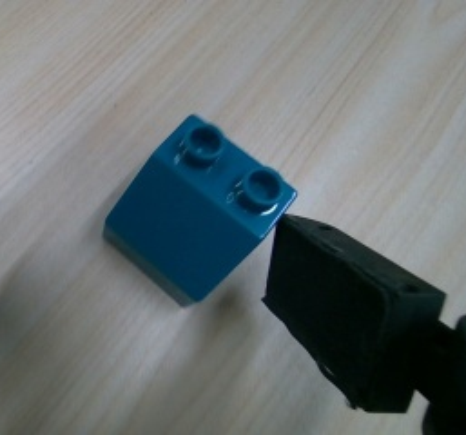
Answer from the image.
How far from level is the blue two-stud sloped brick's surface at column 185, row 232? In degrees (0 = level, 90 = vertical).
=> 47 degrees
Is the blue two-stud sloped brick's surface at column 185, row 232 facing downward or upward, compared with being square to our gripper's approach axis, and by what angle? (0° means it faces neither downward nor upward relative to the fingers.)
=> 1 degree downward
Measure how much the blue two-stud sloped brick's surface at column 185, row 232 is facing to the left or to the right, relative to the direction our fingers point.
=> 28 degrees to the left
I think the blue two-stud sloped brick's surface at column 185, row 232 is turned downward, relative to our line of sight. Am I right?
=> yes
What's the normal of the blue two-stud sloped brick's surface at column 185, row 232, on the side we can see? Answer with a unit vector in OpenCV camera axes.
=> x=-0.16, y=0.28, z=-0.95
